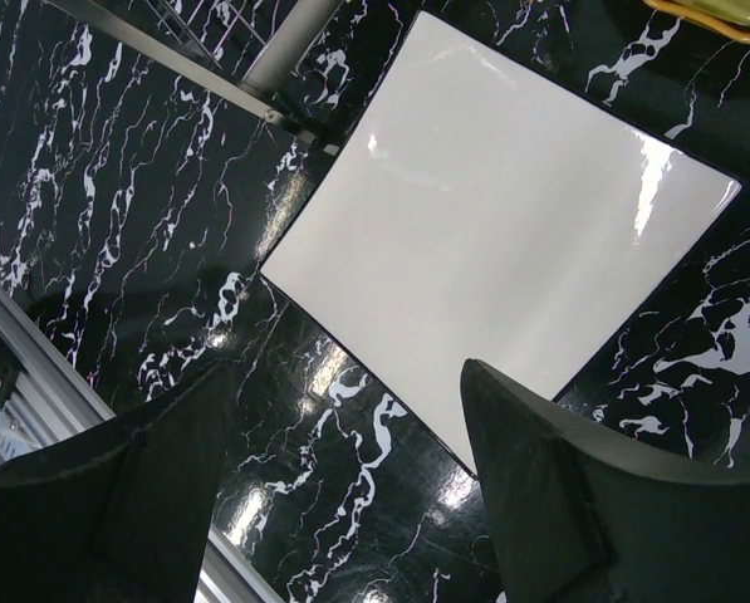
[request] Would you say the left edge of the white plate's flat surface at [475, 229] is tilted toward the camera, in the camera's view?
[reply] no
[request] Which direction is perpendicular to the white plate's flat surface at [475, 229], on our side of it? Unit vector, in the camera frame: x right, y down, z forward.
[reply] [-0.41, 0.02, -0.91]
